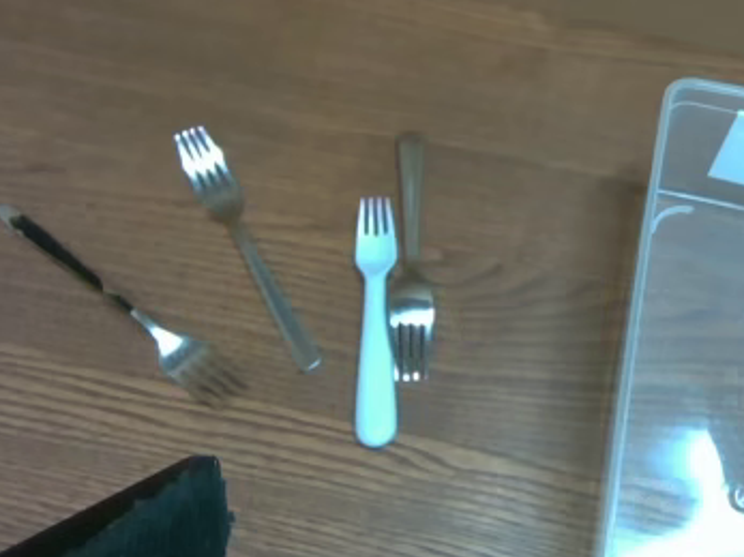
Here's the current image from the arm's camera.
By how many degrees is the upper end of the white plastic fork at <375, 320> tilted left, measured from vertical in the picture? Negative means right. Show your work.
Ends: upper <375, 197>; lower <376, 446>
Result: 0
